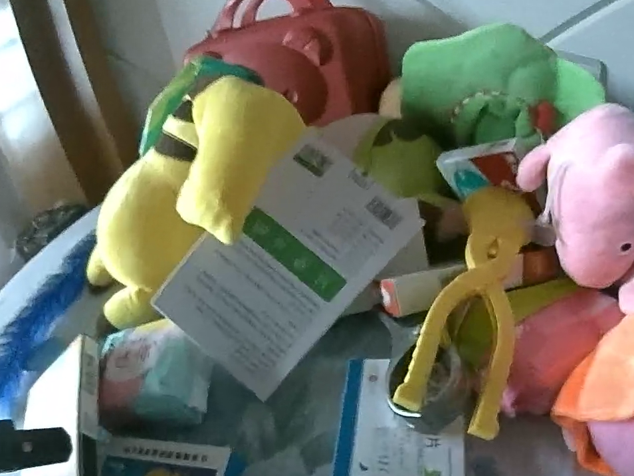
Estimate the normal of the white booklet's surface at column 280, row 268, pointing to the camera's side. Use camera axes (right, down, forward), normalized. x=0.04, y=-0.22, z=-0.97
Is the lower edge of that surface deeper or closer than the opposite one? closer
